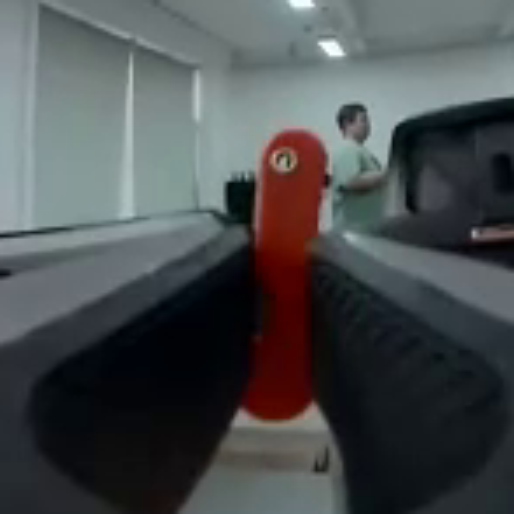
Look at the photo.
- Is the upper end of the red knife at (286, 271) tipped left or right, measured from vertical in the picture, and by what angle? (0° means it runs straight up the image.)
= right by 2 degrees
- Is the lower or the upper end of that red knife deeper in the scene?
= lower
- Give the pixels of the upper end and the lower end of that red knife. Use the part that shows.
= (291, 130) and (279, 422)
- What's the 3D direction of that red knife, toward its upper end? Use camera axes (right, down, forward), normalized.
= [0.04, -0.98, -0.21]
